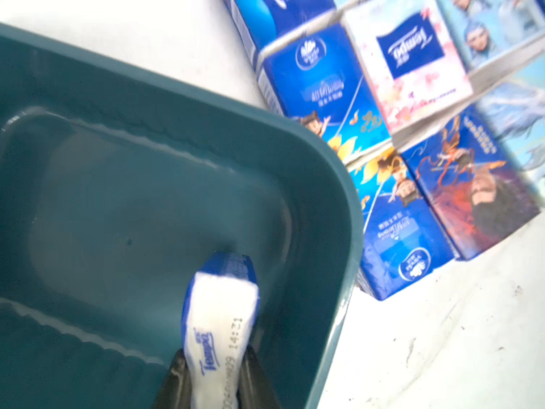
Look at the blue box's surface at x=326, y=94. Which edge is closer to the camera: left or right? Left
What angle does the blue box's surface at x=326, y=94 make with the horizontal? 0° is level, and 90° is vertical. 1°
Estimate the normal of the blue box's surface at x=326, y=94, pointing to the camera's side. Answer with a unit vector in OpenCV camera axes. (0.24, -0.05, -0.97)
